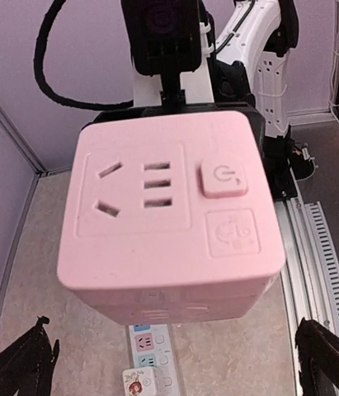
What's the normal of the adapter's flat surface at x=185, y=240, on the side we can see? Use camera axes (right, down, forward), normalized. (-0.10, -0.54, -0.83)
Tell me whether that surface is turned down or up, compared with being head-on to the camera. Up
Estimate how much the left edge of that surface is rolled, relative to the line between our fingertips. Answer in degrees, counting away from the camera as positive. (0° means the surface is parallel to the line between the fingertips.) 5
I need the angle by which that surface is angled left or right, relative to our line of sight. Left by 3 degrees
